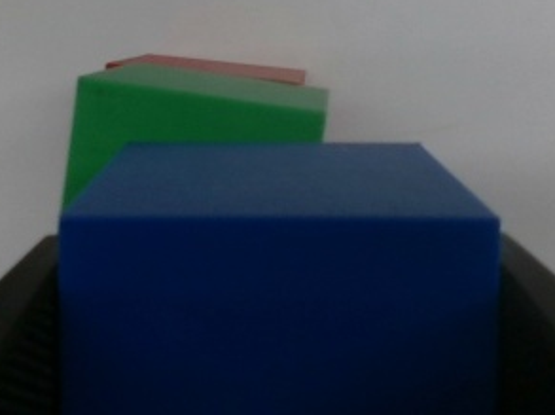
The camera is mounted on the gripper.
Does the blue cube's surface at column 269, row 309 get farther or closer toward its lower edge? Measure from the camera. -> Farther.
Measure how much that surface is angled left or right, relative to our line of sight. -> 5° right.
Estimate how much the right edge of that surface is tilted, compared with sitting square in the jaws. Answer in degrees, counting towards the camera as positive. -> -3
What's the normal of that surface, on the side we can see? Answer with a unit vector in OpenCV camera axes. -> x=0.09, y=0.23, z=-0.97
